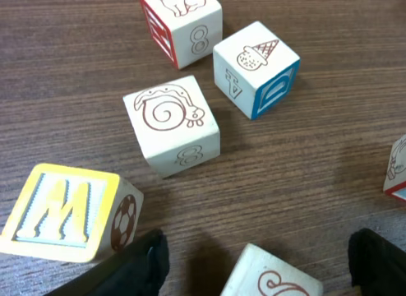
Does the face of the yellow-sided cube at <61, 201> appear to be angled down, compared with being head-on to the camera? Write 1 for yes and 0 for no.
0
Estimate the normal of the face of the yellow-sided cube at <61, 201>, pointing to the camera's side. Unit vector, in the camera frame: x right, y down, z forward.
x=-0.06, y=-0.39, z=-0.92
